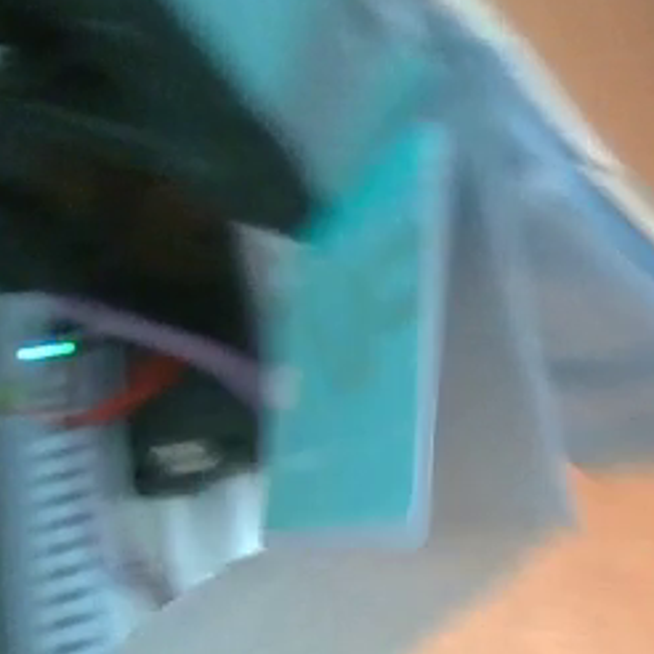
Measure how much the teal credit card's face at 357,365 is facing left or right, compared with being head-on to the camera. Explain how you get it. Normal (right, down, forward): [-0.96, -0.10, -0.27]
Result: left by 73 degrees
